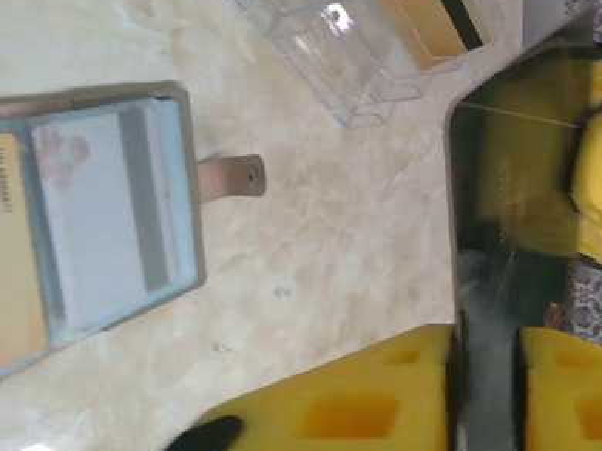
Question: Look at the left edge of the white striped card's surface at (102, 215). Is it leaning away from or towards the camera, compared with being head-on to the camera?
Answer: towards the camera

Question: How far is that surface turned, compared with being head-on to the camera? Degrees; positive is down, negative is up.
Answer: 7

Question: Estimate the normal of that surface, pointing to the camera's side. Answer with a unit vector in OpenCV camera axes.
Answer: [0.77, 0.11, -0.63]

